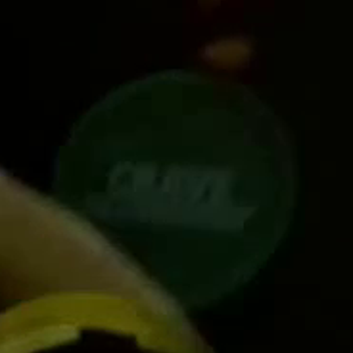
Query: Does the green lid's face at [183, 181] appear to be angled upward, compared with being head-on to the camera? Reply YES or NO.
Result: NO
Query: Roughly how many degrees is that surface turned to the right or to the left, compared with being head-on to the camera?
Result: 9 degrees right
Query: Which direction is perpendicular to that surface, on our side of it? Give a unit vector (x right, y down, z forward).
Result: x=0.15, y=0.28, z=-0.95
